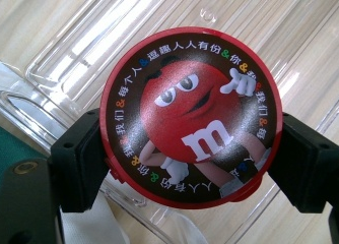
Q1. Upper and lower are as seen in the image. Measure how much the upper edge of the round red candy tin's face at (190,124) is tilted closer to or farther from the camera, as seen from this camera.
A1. 0 degrees.

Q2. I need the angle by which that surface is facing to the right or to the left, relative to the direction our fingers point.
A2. 0 degrees.

